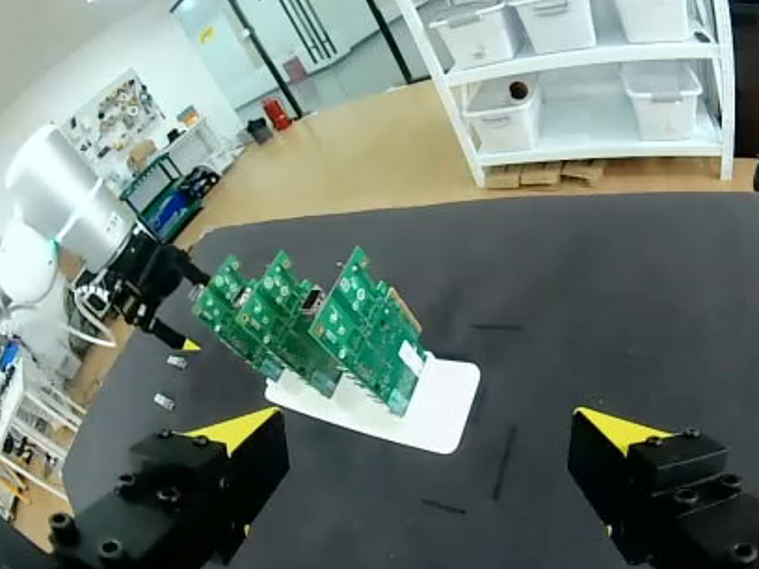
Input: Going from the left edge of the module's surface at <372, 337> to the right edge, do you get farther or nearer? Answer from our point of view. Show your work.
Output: Normal (right, down, forward): x=0.80, y=0.03, z=-0.60
Result: Farther
